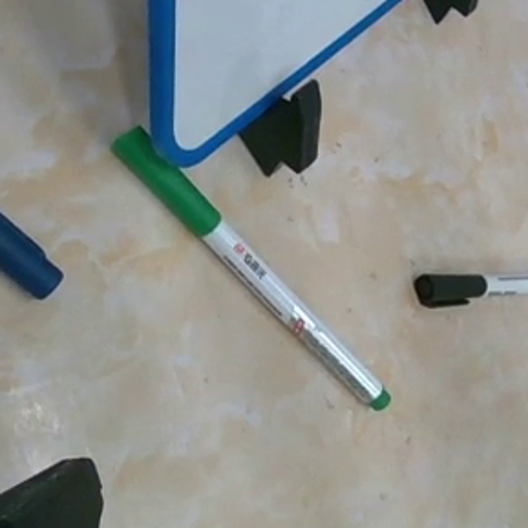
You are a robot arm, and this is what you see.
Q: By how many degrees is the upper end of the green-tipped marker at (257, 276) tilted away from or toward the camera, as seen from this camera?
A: Toward the camera by 21°
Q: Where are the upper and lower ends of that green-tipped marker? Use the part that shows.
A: (121, 136) and (385, 407)
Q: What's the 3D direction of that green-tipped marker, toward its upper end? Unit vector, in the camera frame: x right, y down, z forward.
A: x=-0.65, y=-0.68, z=-0.34
